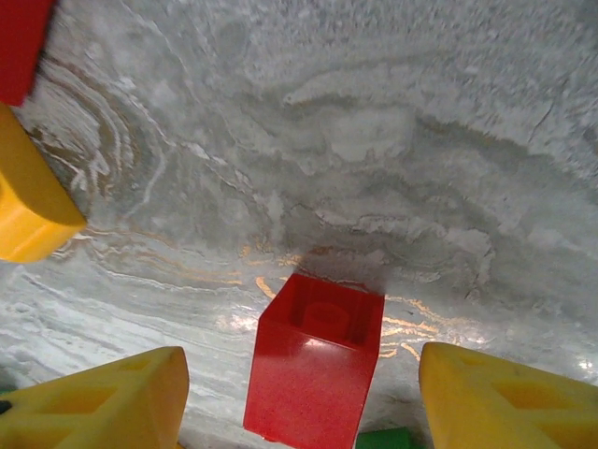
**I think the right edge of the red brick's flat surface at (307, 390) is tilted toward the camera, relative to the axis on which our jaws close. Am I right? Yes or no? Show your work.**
Normal (right, down, forward): x=-0.28, y=0.25, z=-0.93
Line between the fingertips: x=1.00, y=-0.02, z=-0.01
Result: Yes

